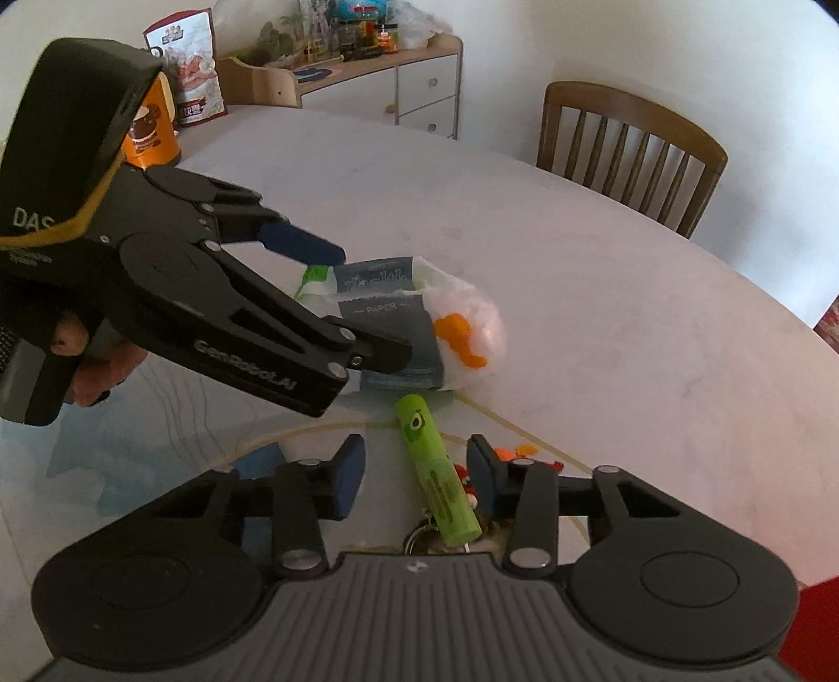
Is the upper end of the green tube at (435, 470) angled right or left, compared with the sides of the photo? left
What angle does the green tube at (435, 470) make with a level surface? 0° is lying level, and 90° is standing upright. 9°
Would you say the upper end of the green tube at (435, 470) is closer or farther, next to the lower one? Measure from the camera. farther
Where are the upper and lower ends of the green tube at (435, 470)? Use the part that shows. (406, 395) and (465, 544)
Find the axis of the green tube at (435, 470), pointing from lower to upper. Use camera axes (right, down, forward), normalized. x=-0.31, y=-0.64, z=0.71
